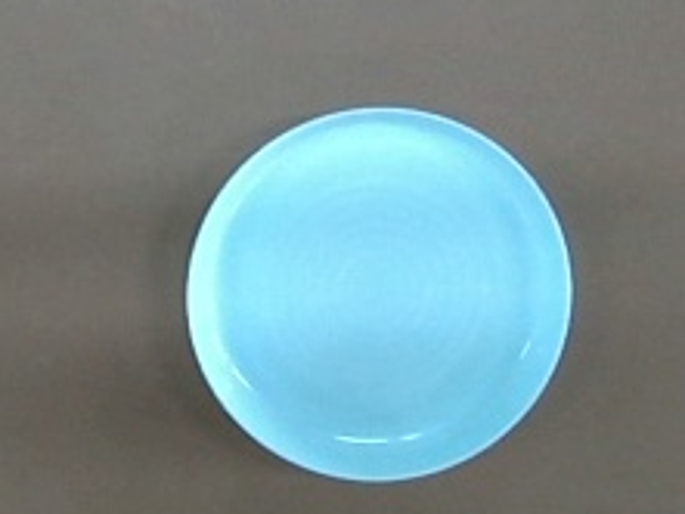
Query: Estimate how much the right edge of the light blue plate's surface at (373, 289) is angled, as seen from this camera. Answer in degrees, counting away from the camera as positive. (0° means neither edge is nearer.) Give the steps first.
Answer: Normal (right, down, forward): (0.09, 0.21, -0.97)
Result: 7
